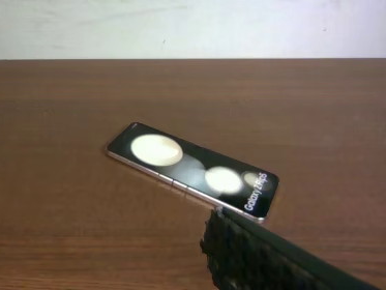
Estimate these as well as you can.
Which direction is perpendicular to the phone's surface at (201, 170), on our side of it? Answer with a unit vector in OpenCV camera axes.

(0.17, -0.78, -0.61)

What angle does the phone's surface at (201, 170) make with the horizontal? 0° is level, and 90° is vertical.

2°

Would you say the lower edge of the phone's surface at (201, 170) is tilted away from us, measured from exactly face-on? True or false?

False

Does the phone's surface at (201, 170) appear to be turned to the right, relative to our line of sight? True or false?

True

